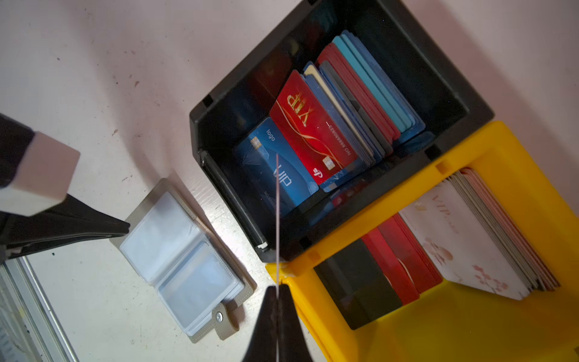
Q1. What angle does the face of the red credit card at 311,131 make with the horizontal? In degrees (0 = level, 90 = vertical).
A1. 39°

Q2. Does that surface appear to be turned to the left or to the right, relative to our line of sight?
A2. Left

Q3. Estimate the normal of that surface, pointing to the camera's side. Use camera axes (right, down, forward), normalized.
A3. x=-0.63, y=0.40, z=-0.67

